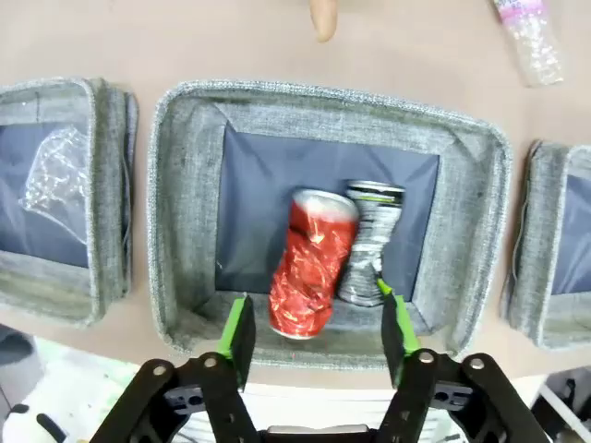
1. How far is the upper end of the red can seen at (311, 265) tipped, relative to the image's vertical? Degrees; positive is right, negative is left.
15
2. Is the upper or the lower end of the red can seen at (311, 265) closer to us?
The upper end.
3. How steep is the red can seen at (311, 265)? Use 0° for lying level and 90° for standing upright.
6°.
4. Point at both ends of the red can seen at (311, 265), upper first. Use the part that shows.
(330, 192) and (291, 338)
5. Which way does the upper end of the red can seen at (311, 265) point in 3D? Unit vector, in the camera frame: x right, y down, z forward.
(0.22, -0.94, -0.26)
